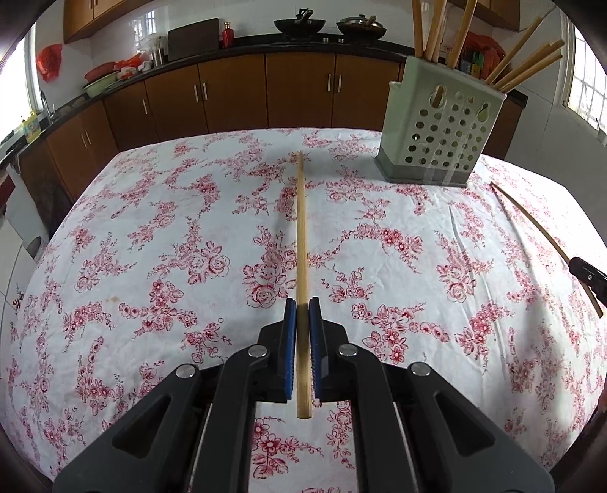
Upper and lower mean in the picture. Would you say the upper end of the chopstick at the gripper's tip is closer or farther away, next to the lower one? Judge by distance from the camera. farther away
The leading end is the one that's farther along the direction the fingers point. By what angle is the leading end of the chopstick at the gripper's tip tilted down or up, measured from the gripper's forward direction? up by 33°
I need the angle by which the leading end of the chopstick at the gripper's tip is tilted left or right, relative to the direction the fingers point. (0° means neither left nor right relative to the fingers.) left by 1°
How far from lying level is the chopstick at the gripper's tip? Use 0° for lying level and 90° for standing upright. 2°
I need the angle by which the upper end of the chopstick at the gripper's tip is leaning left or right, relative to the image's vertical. left by 1°
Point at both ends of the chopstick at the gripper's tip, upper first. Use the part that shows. (299, 151) and (305, 418)
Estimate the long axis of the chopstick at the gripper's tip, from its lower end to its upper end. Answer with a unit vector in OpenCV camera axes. (-0.02, -0.75, 0.66)
